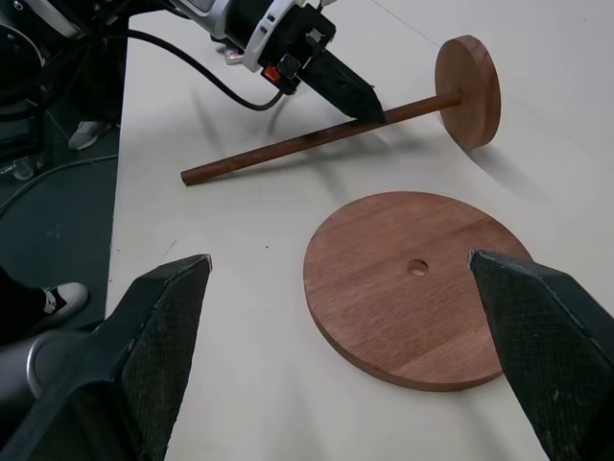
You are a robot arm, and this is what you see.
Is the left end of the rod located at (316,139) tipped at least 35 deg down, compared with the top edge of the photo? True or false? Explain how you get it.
Ends: left (182,179); right (460,97)
Result: False.

